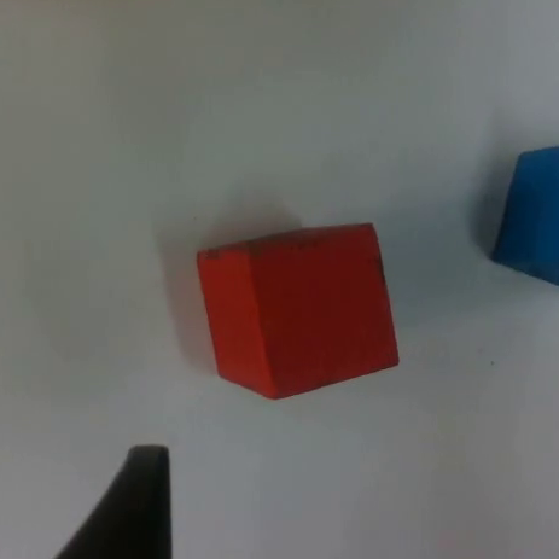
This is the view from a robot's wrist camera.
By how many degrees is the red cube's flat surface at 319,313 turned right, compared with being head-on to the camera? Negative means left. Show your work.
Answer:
Normal (right, down, forward): [0.41, -0.02, -0.91]
Result: 27
